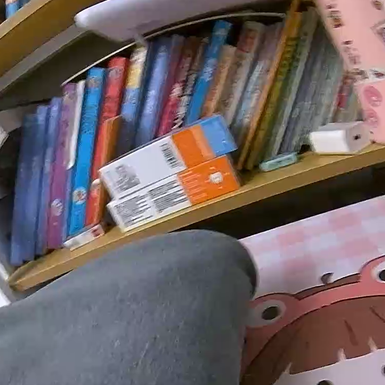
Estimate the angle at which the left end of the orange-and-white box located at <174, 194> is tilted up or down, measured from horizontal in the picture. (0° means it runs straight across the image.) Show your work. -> Ends: left <113, 221>; right <235, 169>
Result: Down by 23 degrees.
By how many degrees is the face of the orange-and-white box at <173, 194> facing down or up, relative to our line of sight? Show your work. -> Normal (right, down, forward): [-0.12, 0.28, -0.95]
Result: Down by 17 degrees.
